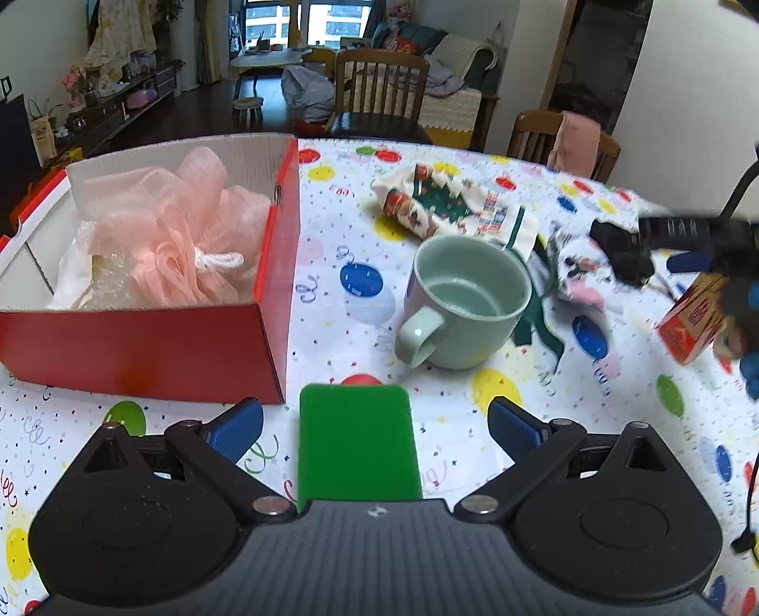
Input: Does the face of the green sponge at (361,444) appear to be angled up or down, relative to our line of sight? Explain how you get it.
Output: Normal (right, down, forward): (0.11, -0.68, -0.72)
Result: Up
